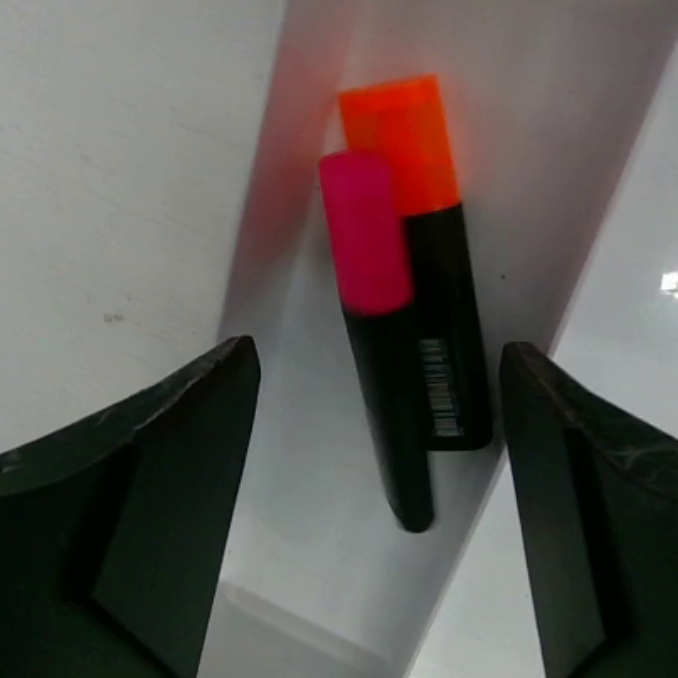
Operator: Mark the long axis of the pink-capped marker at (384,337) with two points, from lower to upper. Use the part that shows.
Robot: (419,531) and (351,150)
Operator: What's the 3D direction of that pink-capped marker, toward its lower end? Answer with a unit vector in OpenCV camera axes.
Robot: (0.19, 0.89, 0.42)
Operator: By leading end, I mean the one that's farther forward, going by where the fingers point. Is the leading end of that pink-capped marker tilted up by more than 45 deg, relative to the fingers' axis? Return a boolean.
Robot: True
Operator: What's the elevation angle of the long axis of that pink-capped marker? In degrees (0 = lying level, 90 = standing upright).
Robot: 3 deg.
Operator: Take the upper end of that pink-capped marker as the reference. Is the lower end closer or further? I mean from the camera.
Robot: Further.
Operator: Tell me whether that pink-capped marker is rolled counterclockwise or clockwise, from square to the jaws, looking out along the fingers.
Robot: Counterclockwise.
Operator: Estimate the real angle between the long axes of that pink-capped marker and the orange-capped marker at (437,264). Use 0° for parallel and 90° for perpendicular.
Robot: 3 deg.
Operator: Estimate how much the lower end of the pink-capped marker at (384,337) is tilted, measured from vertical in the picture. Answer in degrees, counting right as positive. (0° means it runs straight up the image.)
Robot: 10
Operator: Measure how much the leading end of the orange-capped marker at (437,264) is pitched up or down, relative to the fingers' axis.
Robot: 59 deg up.
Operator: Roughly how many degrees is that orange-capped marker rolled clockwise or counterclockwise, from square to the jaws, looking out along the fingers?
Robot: 13 deg counterclockwise.
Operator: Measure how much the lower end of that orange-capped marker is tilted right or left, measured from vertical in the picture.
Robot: 11 deg right.
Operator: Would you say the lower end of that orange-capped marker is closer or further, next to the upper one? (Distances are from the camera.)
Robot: Further.
